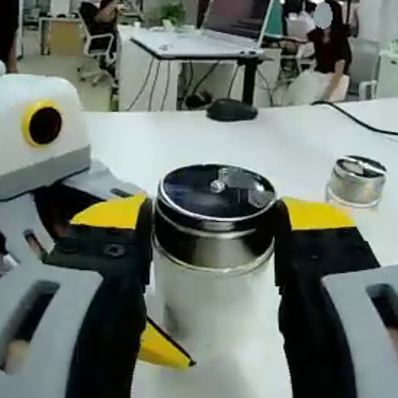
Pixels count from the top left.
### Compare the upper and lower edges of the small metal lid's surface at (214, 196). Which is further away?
the upper edge

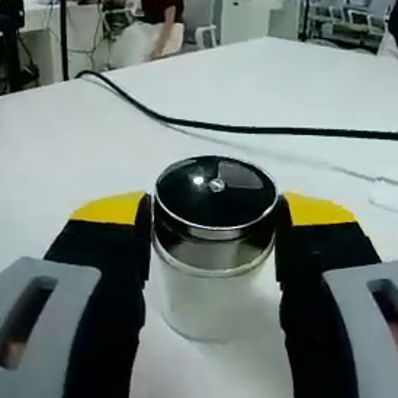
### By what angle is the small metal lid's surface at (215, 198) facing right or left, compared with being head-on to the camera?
6° right

